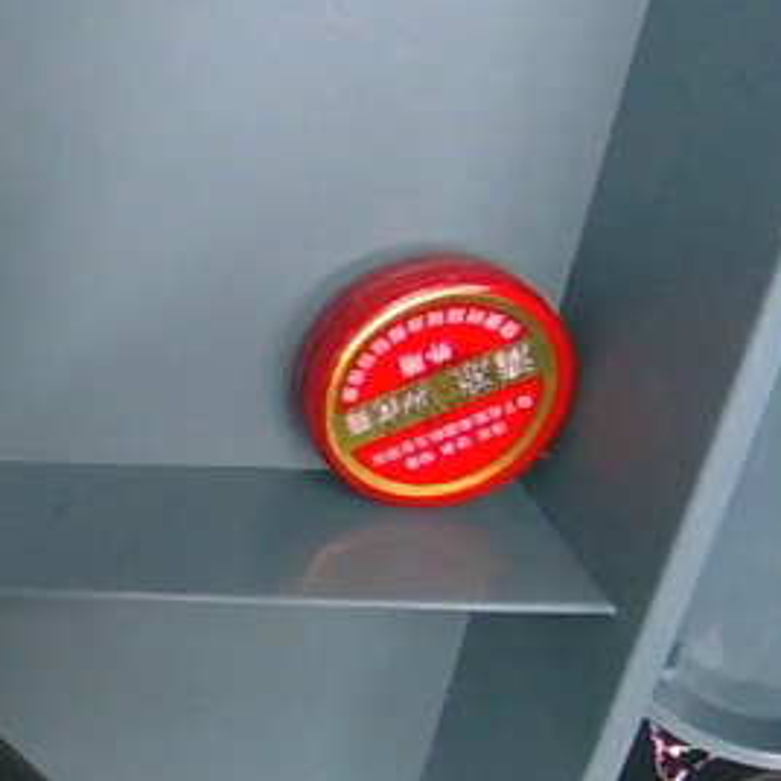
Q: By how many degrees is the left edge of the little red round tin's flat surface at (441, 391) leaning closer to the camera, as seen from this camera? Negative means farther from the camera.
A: 21
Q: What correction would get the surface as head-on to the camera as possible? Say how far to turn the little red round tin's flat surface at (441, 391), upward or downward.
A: Turn it up by 18°
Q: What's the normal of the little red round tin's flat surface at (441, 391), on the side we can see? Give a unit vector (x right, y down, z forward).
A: x=0.31, y=0.28, z=-0.91
